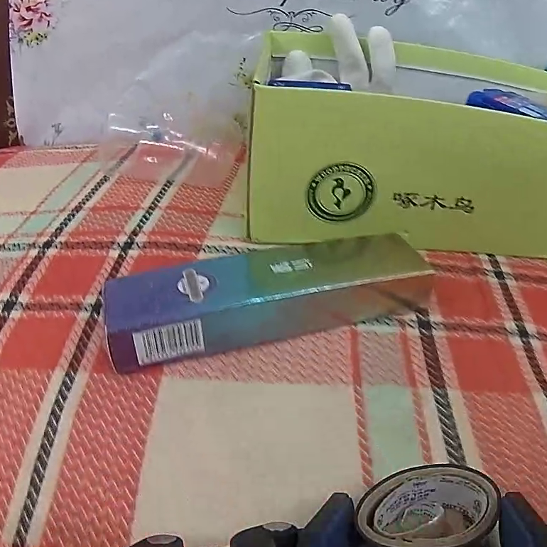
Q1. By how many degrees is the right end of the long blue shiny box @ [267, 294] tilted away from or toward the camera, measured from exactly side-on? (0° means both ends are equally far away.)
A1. Away by 16 degrees.

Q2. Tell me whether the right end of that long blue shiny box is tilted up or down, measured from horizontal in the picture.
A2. Up.

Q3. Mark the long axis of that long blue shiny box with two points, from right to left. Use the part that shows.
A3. [432, 266] and [104, 330]

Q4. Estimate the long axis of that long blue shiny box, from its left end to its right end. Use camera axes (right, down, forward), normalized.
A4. [0.95, -0.16, 0.27]

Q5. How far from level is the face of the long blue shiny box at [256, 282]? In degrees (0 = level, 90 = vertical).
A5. 1 degree.

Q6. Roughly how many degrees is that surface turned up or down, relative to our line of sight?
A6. Up by 55 degrees.

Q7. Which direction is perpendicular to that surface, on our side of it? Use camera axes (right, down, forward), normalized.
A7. [0.02, -0.83, -0.56]

